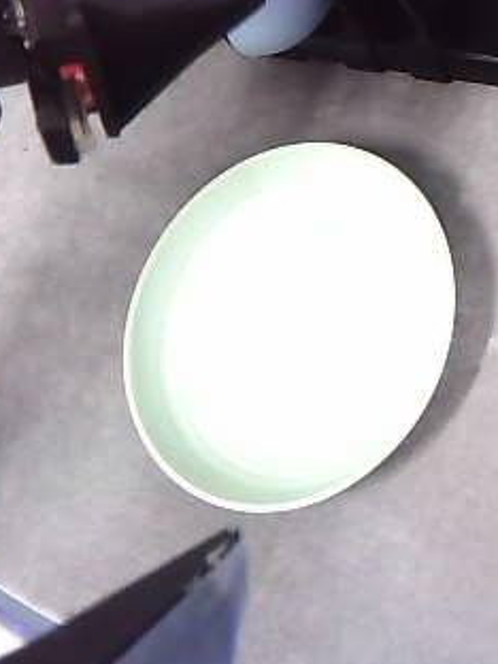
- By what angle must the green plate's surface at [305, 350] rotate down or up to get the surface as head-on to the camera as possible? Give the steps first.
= Normal (right, down, forward): (-0.57, -0.26, -0.78)
Result: turn it 16 deg down
